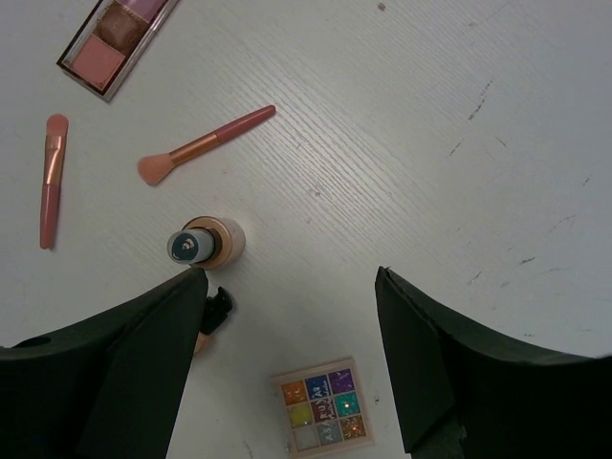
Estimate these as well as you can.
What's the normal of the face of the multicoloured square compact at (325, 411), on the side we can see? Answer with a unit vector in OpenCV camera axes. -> (-0.03, 0.02, -1.00)
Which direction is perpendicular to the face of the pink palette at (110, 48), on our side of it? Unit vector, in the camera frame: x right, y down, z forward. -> (-0.05, -0.02, -1.00)
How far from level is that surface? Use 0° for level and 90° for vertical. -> 3°
